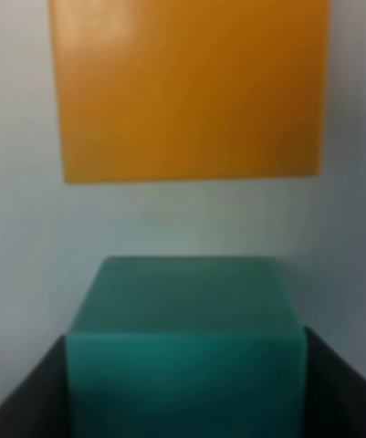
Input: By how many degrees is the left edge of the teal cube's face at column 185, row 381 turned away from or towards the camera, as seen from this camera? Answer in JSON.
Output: {"direction": "towards", "degrees": 2}
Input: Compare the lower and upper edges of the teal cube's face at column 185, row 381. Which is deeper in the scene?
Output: Lower
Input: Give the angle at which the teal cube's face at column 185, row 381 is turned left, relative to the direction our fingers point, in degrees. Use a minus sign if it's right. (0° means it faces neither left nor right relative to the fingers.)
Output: 1
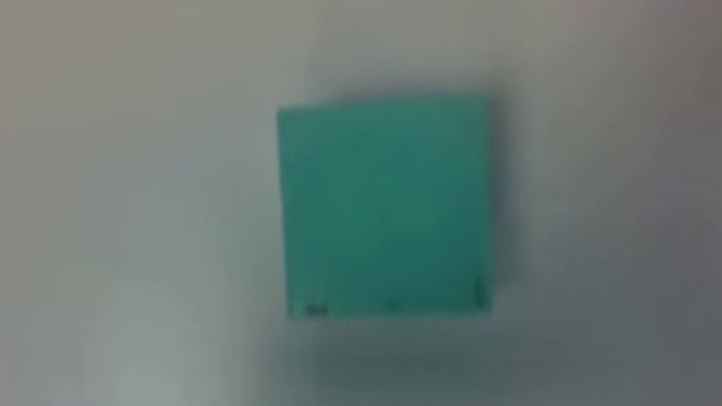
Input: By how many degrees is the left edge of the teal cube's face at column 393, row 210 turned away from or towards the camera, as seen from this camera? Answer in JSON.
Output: {"direction": "away", "degrees": 2}
